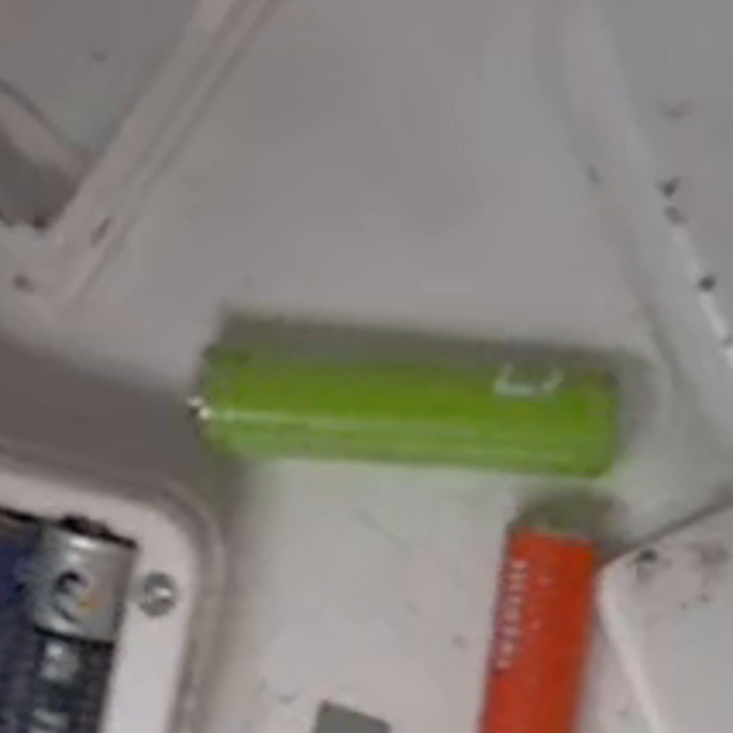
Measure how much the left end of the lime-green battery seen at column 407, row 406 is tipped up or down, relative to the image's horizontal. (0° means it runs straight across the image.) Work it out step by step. Ends: left column 193, row 390; right column 622, row 421
Result: Up by 4 degrees
